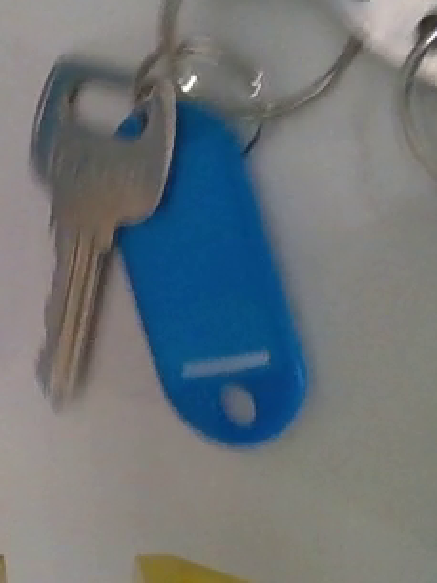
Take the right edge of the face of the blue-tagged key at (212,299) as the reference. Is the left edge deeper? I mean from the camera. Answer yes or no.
Yes
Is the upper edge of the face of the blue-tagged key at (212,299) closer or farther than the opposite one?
Closer
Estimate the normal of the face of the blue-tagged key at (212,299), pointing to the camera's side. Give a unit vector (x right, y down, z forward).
[-0.34, 0.19, -0.92]
